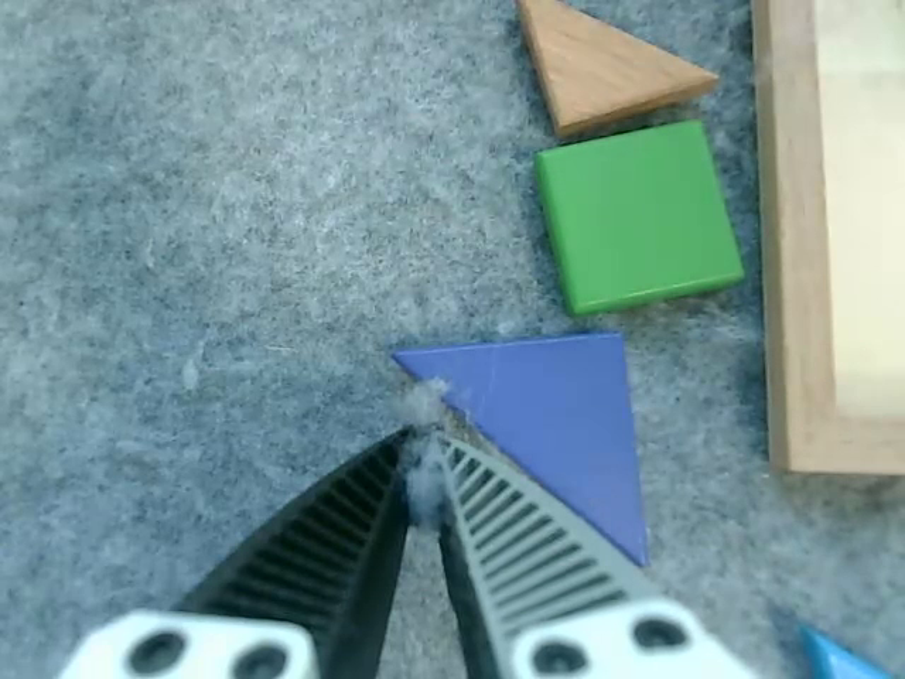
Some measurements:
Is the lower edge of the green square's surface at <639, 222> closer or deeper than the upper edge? closer
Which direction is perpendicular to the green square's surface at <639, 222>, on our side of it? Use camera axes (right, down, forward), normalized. (-0.04, -0.13, -0.99)
